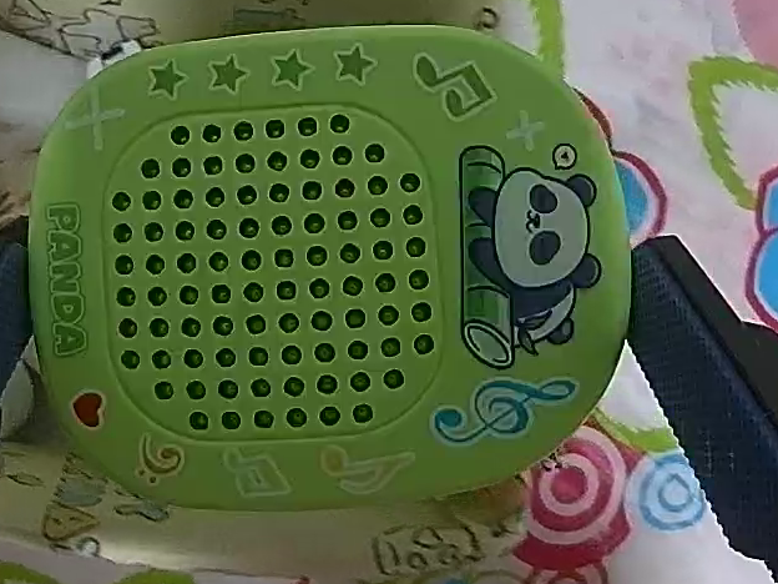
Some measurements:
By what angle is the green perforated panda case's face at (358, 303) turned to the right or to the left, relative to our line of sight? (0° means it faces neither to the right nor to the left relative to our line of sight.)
1 degree to the right.
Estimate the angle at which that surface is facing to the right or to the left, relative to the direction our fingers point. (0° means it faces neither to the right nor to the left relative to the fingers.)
2 degrees to the left.
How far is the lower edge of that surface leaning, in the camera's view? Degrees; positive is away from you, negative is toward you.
4
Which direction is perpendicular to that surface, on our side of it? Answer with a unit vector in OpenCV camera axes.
(0.06, 0.05, -1.00)
